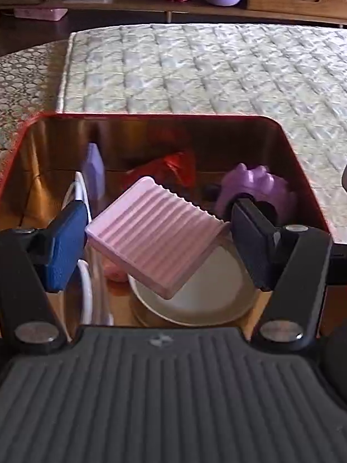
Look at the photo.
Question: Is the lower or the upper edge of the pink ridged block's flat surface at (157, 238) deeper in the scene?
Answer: The upper edge.

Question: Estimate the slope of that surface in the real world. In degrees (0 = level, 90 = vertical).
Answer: 9 degrees.

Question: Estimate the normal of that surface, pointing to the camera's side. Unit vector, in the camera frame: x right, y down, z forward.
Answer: [0.01, -0.54, -0.84]

